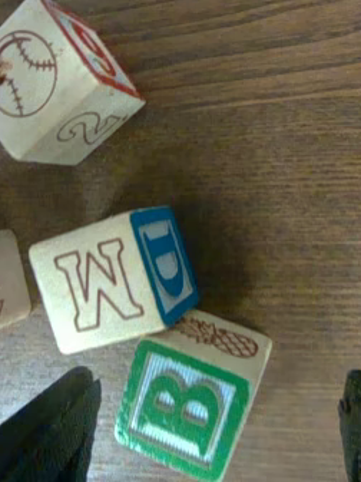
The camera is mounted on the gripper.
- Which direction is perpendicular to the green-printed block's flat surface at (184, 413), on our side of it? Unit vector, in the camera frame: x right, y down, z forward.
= [-0.32, 0.08, -0.94]
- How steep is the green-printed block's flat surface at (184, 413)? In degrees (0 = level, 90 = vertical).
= 2 degrees
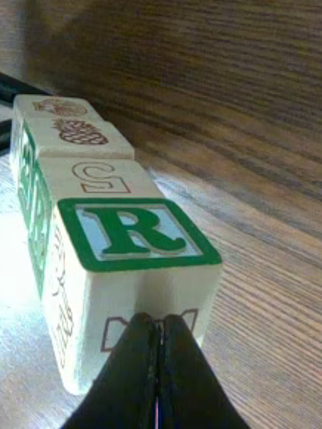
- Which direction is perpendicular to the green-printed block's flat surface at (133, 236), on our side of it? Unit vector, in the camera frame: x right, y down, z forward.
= [0.15, -0.87, -0.47]
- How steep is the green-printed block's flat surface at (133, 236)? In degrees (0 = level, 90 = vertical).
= 87 degrees
